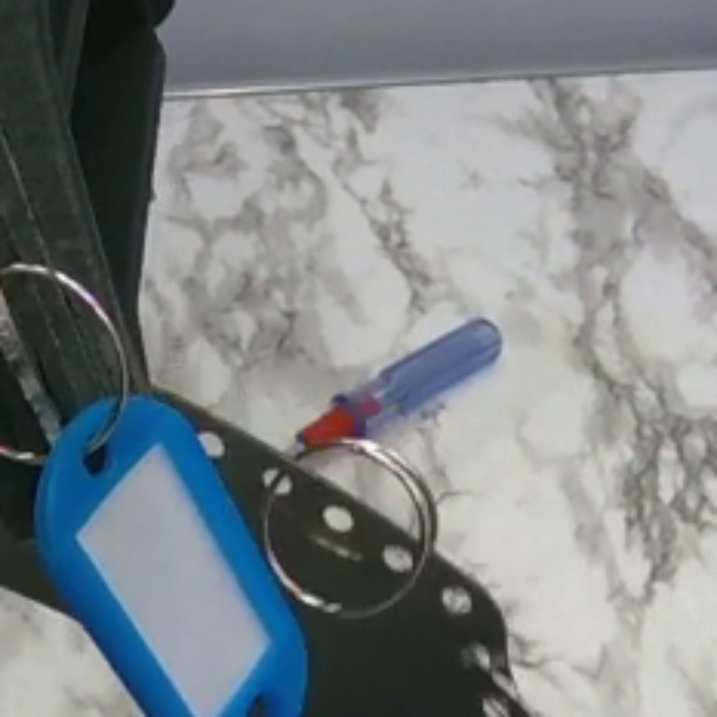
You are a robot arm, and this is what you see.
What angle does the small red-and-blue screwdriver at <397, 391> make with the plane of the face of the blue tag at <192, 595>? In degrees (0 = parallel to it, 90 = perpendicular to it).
19°
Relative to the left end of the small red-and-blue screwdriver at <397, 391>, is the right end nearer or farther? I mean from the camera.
farther
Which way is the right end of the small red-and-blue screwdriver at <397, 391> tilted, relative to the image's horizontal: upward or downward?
upward
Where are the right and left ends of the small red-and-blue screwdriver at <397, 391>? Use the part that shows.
<500, 331> and <297, 449>
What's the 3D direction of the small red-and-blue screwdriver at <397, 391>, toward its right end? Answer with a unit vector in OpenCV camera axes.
[0.75, -0.40, 0.52]
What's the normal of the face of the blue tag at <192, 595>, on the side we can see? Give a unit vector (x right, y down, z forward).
[0.77, -0.16, -0.61]
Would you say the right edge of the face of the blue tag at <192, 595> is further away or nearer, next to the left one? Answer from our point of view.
further away
